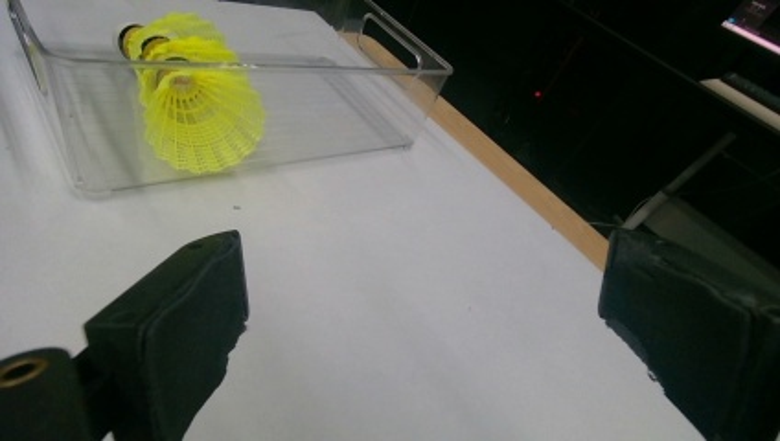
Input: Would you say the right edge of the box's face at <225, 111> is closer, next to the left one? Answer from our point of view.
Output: No
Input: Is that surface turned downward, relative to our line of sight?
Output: Yes
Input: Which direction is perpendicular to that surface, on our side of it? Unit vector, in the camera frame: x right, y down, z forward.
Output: [0.54, 0.77, -0.35]
